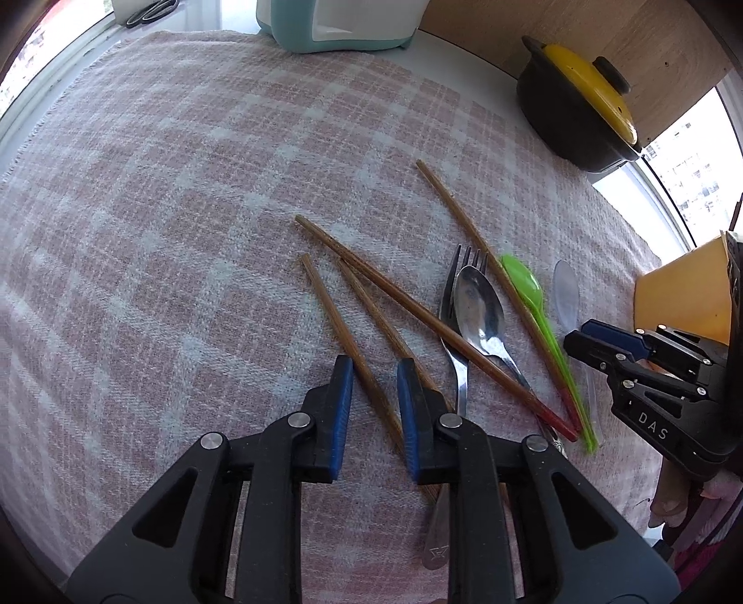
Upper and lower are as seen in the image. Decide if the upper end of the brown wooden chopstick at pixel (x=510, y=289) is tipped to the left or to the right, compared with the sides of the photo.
To the left.

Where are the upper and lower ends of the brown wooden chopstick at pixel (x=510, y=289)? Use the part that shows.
(x=417, y=160) and (x=580, y=430)

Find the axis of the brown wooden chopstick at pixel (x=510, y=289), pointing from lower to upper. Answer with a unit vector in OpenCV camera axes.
(-0.56, -0.83, 0.03)

